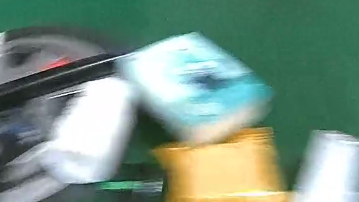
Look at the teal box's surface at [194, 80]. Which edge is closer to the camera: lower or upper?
The lower edge
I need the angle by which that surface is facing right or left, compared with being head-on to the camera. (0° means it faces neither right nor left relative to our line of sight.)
0 degrees
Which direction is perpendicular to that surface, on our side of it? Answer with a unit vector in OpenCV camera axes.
[-0.02, -0.71, -0.71]
